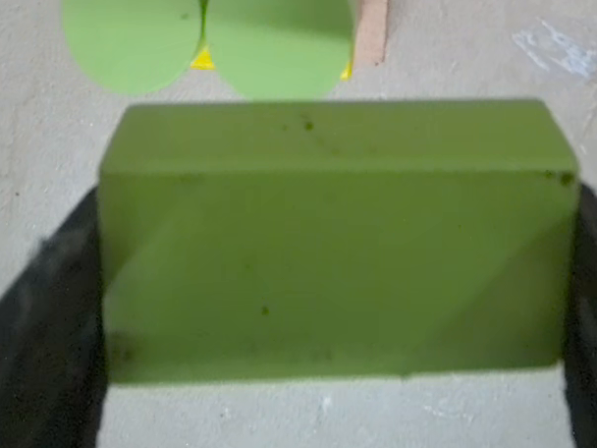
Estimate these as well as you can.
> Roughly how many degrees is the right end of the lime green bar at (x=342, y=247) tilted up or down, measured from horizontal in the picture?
up by 4 deg
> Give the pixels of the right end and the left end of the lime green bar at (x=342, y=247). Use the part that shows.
(x=590, y=230) and (x=91, y=265)
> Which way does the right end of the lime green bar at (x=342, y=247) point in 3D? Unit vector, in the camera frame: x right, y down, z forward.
x=1.00, y=-0.05, z=-0.04
